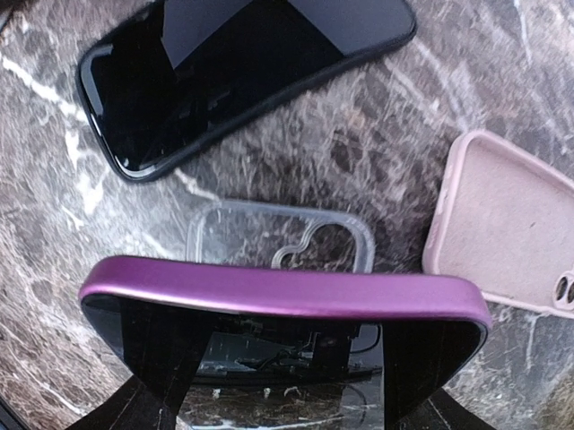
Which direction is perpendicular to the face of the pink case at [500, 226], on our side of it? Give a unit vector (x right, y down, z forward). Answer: [0.03, 0.09, -1.00]
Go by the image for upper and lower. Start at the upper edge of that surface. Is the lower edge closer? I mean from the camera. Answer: no
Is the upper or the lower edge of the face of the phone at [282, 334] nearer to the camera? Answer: upper
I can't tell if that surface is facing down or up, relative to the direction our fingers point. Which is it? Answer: down
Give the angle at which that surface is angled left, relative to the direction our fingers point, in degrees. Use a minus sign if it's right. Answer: 5
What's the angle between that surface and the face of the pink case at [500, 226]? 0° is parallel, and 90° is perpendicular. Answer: 35°
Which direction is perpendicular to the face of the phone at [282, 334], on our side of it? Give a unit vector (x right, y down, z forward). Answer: [-0.06, 0.64, -0.76]
